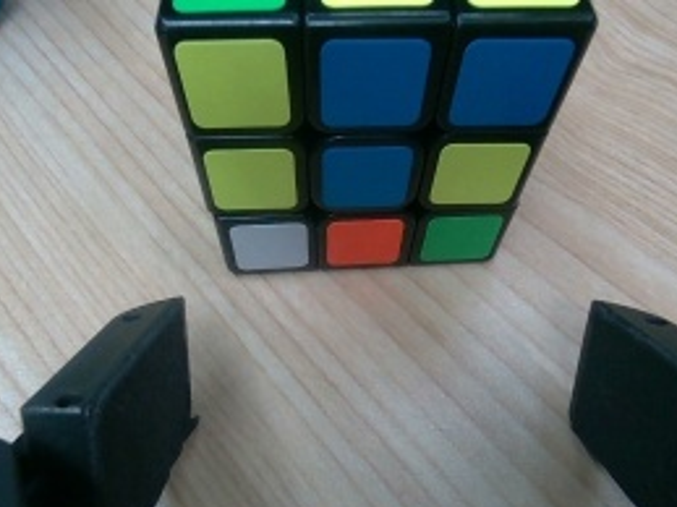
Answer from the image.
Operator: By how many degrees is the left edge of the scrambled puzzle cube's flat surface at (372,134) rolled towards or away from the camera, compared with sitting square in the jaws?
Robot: towards the camera by 2 degrees
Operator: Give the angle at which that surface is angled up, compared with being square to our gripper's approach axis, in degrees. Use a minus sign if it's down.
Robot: -42
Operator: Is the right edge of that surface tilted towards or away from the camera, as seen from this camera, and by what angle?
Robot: away from the camera by 6 degrees
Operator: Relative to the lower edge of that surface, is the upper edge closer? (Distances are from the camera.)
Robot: yes
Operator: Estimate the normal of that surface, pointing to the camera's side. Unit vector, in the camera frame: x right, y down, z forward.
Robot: [0.04, 0.80, -0.59]
